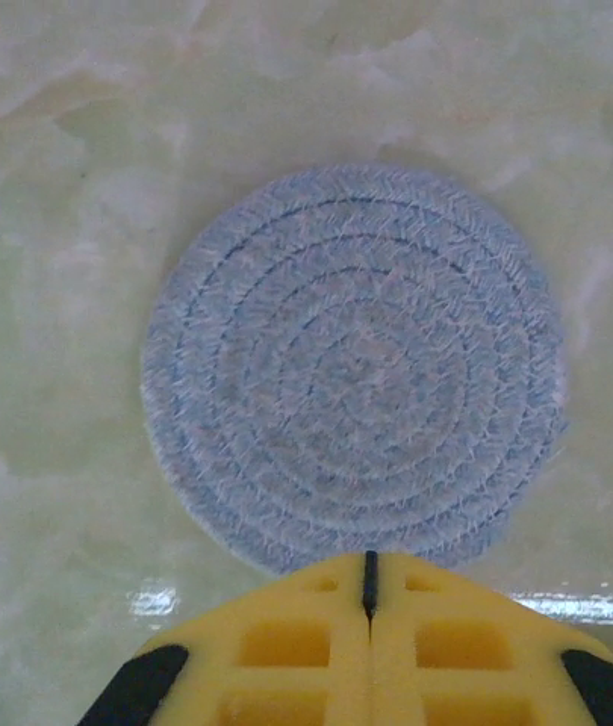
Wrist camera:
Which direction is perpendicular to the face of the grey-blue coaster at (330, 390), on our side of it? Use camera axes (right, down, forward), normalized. [0.01, 0.25, -0.97]
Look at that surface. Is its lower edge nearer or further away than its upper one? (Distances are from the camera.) Further away
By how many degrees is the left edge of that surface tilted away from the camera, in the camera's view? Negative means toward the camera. -3
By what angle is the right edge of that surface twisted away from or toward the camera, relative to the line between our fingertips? 7° away
